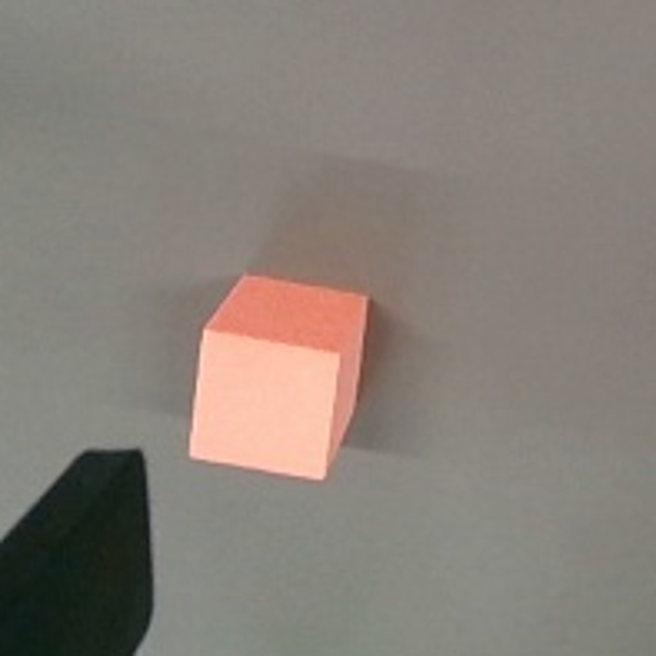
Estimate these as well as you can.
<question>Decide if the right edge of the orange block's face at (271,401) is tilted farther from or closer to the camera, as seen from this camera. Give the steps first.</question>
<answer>Normal (right, down, forward): (-0.20, 0.40, -0.90)
Result: Closer.</answer>
